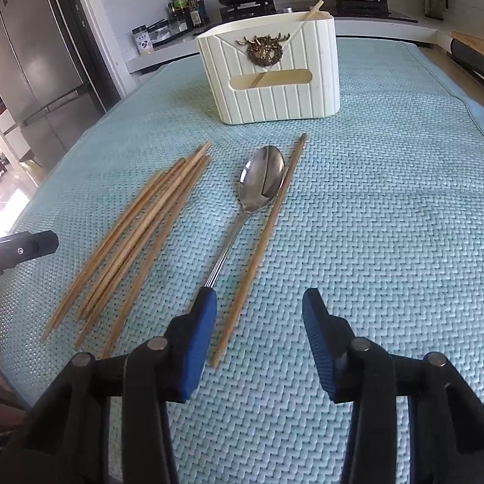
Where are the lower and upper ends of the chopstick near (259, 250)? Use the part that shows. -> (213, 366) and (304, 132)
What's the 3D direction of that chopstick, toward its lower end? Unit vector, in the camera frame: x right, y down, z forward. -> x=-0.36, y=0.81, z=-0.47
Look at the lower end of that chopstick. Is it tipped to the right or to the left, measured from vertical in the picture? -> left
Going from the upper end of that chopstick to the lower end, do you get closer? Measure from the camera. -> yes
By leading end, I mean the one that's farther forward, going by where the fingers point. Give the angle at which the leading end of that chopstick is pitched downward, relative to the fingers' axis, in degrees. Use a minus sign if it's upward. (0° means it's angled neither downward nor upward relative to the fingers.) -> -40
